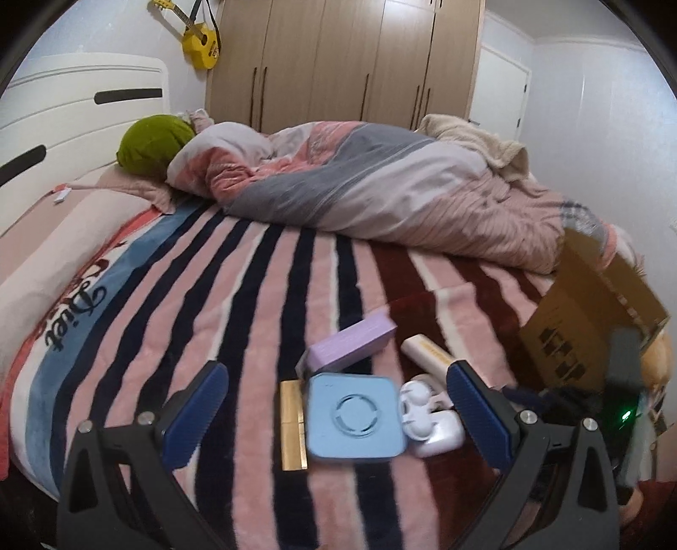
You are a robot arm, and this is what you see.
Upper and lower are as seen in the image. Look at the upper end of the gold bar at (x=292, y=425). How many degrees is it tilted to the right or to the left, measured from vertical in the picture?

Left by 2 degrees.

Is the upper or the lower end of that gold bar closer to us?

Lower.

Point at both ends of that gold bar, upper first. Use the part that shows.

(x=291, y=379) and (x=294, y=471)

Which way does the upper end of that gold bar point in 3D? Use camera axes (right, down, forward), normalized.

x=-0.11, y=-0.62, z=0.78

